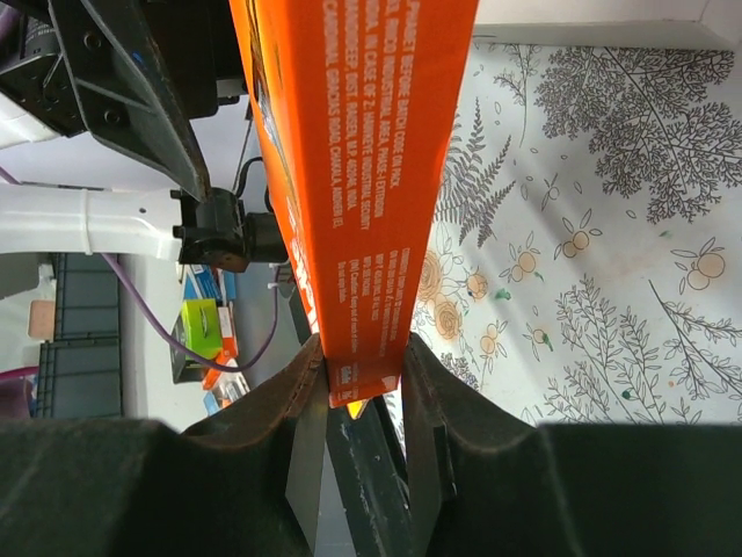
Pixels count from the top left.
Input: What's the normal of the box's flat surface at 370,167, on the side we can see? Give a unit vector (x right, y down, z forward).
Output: (0.26, 0.79, -0.56)
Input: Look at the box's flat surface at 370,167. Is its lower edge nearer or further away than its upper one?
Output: Further away.
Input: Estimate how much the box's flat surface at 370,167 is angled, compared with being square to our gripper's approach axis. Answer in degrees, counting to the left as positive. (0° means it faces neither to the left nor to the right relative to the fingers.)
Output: -15
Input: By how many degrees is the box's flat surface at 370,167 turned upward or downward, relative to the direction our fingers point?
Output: 5 deg down.
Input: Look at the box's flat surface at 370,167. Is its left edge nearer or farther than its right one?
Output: Nearer.
